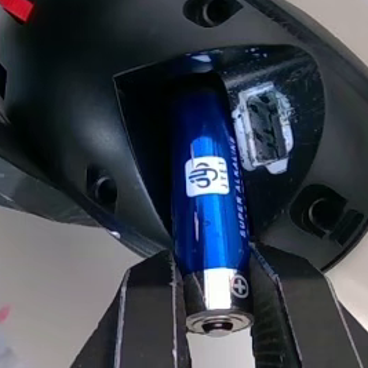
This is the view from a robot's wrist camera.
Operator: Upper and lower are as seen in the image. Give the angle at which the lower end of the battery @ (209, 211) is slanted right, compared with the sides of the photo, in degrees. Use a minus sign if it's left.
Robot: 4
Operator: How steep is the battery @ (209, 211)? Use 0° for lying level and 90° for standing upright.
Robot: 18°.
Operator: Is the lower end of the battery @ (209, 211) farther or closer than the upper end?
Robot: Closer.
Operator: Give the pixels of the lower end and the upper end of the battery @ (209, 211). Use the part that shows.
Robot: (218, 335) and (200, 86)
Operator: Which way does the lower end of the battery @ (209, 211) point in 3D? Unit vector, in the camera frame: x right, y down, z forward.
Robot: [0.05, 0.87, -0.49]
